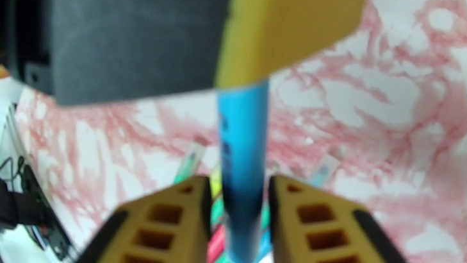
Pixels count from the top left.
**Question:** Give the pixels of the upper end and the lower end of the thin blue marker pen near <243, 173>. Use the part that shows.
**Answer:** <243, 79> and <243, 262>

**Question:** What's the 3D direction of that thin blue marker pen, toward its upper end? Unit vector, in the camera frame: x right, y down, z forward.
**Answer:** [-0.01, -0.86, -0.51]

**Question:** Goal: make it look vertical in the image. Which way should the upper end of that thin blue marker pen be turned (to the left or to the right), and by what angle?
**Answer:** 0°

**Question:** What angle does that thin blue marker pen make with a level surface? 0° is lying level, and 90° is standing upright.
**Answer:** 34°

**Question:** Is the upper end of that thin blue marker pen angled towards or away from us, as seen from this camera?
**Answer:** towards us

